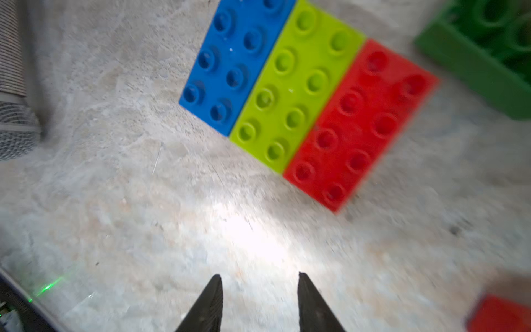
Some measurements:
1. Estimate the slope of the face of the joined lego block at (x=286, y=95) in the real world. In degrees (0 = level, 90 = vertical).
4°
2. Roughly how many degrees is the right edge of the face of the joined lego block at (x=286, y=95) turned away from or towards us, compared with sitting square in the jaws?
13° towards
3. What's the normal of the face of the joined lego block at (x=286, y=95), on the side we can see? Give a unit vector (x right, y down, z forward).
x=-0.20, y=0.17, z=-0.97
